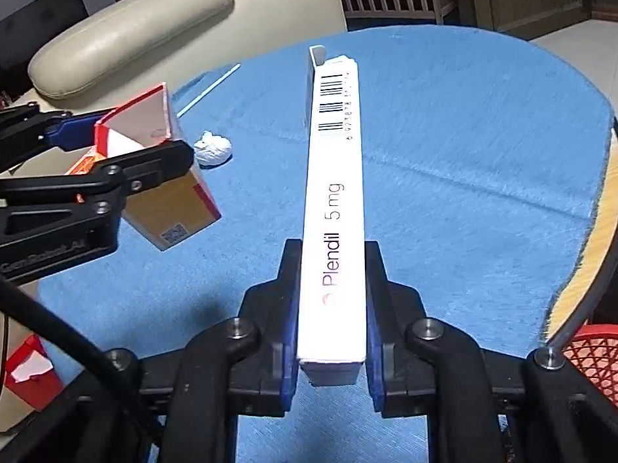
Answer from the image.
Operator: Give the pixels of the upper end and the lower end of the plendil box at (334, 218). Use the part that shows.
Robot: (341, 48) and (326, 386)
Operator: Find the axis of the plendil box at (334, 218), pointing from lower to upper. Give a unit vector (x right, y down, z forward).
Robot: [0.07, -0.86, 0.51]
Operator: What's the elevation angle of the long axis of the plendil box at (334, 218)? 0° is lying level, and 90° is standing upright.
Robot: 14°
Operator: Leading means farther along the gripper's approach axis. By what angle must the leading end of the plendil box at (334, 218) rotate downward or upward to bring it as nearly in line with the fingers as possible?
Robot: turn it 32° down
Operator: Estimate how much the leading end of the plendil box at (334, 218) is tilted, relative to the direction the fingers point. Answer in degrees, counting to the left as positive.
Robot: -3
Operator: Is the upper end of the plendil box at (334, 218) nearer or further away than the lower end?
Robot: further away
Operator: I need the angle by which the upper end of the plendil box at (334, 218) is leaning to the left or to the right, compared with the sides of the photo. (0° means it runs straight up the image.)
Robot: 3° right
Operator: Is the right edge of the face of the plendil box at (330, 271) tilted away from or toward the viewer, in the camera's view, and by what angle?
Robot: 3° toward
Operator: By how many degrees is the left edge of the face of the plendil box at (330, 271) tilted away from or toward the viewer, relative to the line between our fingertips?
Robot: 3° away
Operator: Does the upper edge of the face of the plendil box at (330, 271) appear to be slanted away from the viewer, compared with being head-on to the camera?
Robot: yep
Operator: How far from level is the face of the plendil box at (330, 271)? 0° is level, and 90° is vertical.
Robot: 18°
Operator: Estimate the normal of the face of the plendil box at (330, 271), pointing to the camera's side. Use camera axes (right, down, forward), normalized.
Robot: [-0.09, -0.52, -0.85]
